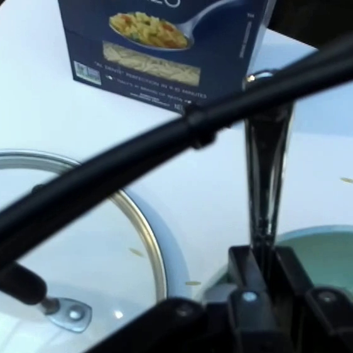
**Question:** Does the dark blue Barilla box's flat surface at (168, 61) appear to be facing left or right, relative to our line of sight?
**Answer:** left

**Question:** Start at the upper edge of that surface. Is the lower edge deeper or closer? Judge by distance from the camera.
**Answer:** deeper

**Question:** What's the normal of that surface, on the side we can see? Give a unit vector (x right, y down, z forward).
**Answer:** [-0.30, 0.82, -0.48]

